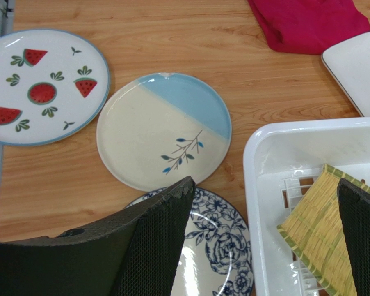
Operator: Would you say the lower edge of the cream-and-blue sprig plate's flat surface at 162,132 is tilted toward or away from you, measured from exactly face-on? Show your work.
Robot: Normal (right, down, forward): (-0.12, -0.31, -0.94)
Result: toward me
